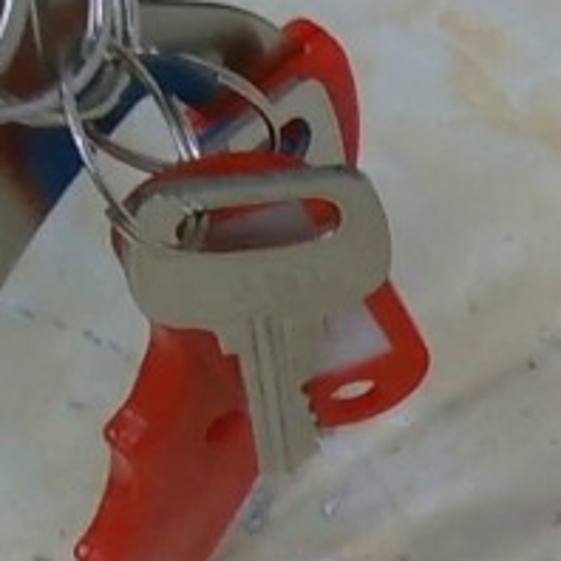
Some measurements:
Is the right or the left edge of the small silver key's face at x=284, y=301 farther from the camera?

The right edge.

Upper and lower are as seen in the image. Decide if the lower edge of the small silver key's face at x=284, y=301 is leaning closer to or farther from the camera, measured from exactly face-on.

Farther from the camera.

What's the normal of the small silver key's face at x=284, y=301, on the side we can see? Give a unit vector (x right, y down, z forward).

(0.31, 0.65, -0.69)

